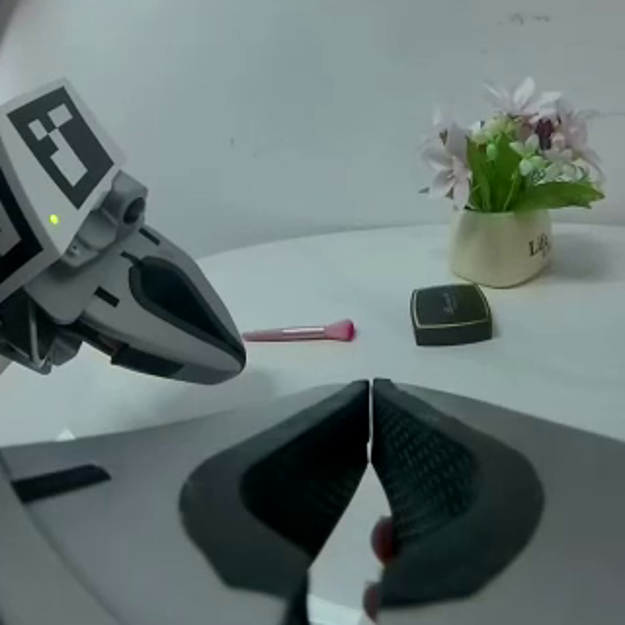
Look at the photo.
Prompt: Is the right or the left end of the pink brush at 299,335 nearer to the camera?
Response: Right

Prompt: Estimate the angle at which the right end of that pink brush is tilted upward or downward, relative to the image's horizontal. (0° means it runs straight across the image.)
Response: 4° up

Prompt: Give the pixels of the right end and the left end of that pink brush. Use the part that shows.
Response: 355,330 and 243,337

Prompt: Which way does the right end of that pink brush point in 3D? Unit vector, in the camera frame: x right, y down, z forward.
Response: (0.91, -0.08, -0.41)

